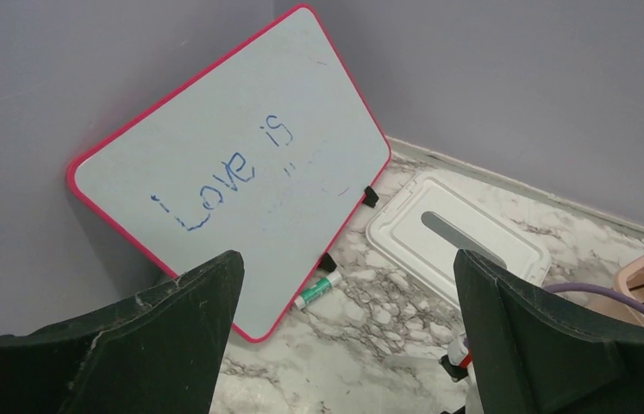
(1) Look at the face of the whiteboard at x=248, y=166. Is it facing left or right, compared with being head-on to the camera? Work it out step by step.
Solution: Normal (right, down, forward): x=0.66, y=-0.03, z=-0.75
Result: right
